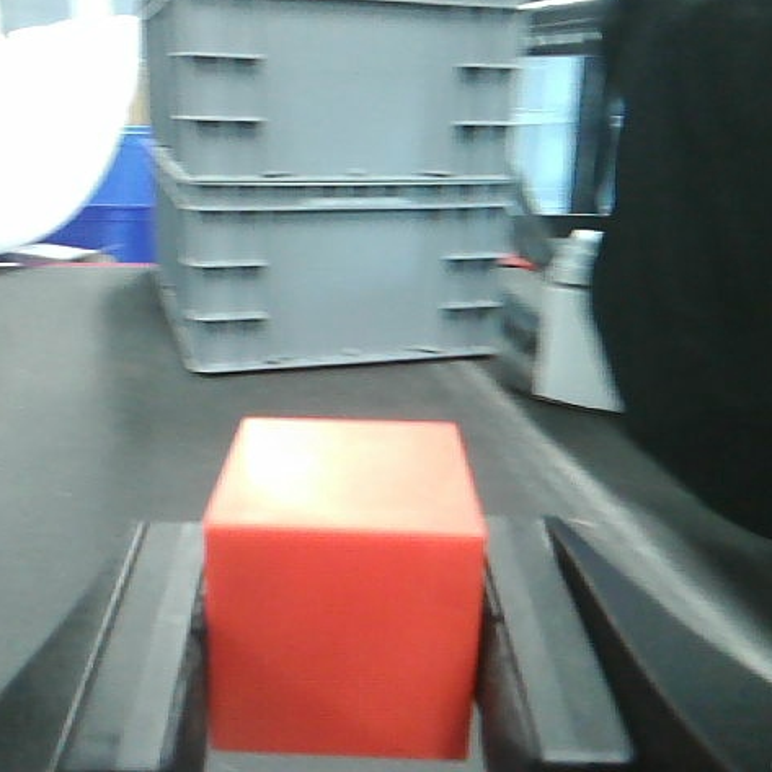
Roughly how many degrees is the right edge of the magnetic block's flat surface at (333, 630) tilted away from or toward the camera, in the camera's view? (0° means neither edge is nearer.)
0 degrees
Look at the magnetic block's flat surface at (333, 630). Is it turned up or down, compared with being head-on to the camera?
down
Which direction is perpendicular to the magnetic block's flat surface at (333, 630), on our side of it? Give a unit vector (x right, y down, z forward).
x=0.06, y=0.38, z=-0.92
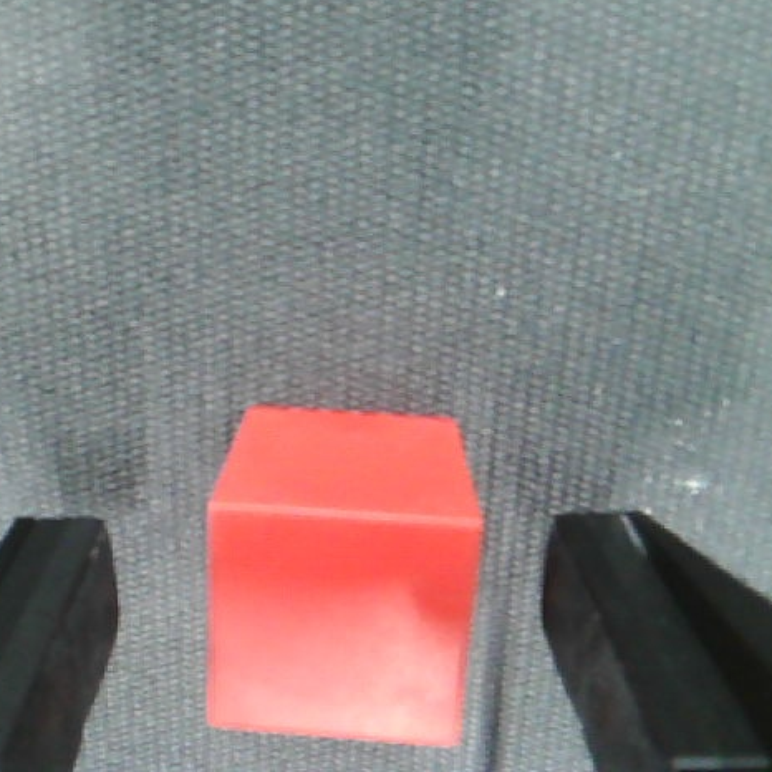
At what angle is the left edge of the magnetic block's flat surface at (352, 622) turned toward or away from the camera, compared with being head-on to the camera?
away by 4 degrees
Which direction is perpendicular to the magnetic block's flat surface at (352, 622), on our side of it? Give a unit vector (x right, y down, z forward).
x=-0.01, y=0.28, z=-0.96
